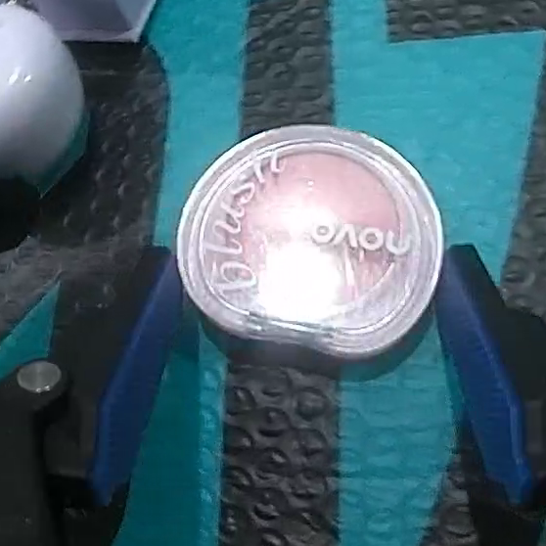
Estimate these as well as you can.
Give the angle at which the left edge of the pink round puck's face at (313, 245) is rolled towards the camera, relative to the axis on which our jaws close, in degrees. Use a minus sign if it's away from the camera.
-6

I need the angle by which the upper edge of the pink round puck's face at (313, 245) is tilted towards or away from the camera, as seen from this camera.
20 degrees away

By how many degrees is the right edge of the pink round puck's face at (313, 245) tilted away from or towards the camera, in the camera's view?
5 degrees towards

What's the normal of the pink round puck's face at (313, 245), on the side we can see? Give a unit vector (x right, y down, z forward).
(-0.15, -0.30, -0.94)

